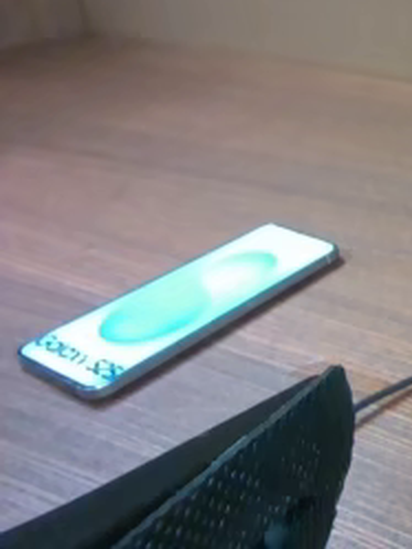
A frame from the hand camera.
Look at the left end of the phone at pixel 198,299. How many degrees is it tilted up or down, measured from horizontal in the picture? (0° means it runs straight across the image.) 28 deg down.
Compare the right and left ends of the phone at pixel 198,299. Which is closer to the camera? Left.
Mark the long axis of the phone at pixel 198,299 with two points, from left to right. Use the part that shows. 36,384 and 326,231
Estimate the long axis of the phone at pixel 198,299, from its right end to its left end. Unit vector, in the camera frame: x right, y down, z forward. x=-0.80, y=0.45, z=-0.39
